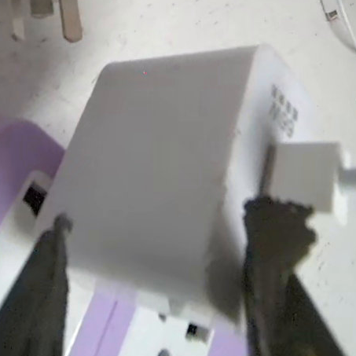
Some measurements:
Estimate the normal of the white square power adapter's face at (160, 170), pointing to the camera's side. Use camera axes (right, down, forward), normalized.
(-0.51, -0.44, -0.74)

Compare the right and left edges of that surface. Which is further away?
the left edge

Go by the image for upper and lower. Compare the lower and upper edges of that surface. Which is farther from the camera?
the upper edge

